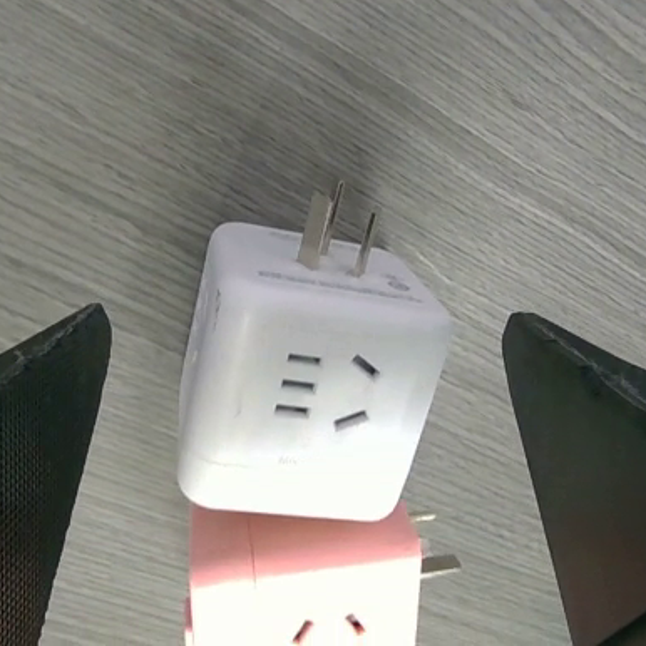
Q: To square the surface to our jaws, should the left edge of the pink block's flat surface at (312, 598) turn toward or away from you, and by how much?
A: turn it away from me by 9 degrees
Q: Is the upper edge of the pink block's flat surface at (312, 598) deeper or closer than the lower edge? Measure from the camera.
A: closer
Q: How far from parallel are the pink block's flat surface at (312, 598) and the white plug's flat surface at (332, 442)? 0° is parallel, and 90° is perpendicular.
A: 3 degrees
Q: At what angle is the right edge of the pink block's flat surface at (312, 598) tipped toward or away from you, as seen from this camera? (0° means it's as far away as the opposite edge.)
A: away by 12 degrees
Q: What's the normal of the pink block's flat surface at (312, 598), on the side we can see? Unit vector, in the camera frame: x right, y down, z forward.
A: [0.17, 0.35, -0.92]
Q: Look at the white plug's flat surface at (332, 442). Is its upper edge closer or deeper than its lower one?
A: closer
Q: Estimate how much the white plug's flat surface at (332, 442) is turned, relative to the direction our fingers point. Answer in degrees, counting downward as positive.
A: -33
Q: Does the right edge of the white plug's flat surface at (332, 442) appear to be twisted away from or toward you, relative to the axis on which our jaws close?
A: away
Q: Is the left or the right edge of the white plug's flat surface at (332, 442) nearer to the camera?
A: left
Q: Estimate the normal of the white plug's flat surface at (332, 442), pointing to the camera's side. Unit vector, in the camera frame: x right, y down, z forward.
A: [0.17, 0.40, -0.90]
